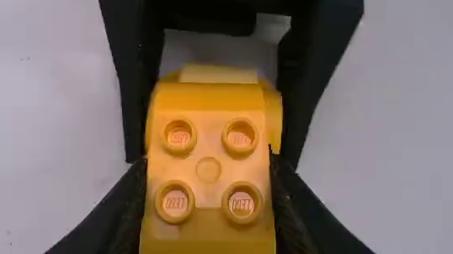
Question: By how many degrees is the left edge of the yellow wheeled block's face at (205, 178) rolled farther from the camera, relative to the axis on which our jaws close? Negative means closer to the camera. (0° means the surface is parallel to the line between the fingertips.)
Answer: 1

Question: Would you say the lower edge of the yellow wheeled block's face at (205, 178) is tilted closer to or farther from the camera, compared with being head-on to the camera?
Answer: closer to the camera

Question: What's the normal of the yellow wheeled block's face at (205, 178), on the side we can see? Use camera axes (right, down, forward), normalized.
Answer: [0.04, -0.29, -0.96]

